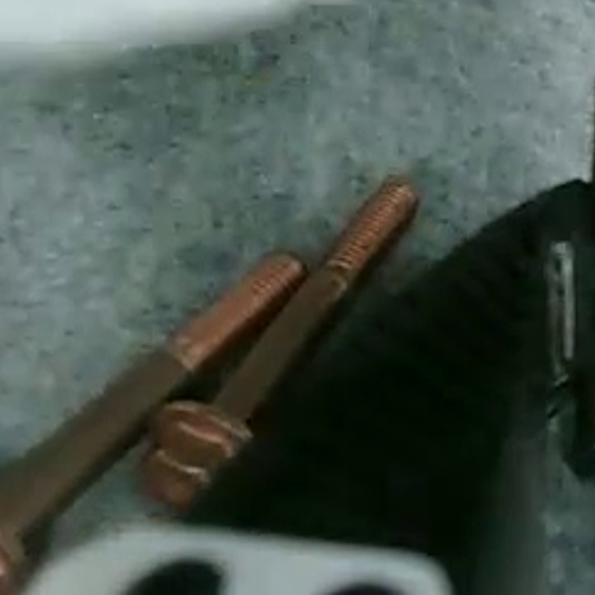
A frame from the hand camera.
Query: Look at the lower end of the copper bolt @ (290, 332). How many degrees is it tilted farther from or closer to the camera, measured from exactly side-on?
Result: 36 degrees closer
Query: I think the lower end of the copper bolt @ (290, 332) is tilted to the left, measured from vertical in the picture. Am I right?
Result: Yes
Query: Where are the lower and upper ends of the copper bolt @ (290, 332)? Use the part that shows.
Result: (153, 499) and (411, 186)
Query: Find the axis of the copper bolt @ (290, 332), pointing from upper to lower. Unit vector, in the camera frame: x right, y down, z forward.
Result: x=-0.50, y=0.63, z=-0.59
